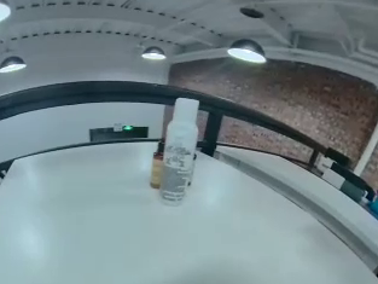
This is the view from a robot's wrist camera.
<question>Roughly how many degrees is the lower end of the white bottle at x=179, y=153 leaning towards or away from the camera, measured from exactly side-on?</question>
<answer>7° away from the camera.</answer>
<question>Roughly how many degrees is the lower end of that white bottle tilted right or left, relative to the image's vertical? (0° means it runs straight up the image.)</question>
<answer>10° left.</answer>
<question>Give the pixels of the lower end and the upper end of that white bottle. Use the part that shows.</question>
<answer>x=170, y=204 and x=189, y=98</answer>
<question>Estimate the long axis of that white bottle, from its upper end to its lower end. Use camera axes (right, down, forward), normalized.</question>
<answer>x=-0.19, y=0.98, z=0.06</answer>
